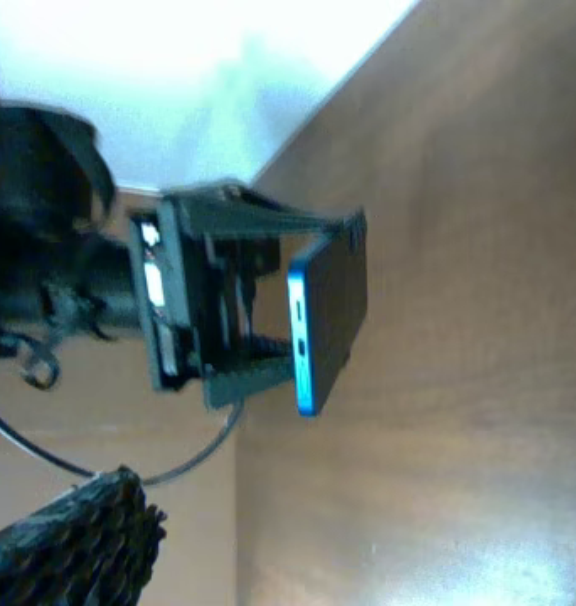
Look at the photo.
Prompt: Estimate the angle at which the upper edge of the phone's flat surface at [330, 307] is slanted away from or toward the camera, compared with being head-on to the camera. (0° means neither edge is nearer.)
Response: 0°

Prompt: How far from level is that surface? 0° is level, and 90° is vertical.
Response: 44°

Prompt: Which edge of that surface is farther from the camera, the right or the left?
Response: The right edge

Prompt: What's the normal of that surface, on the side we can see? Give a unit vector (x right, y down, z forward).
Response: [0.92, 0.00, -0.38]

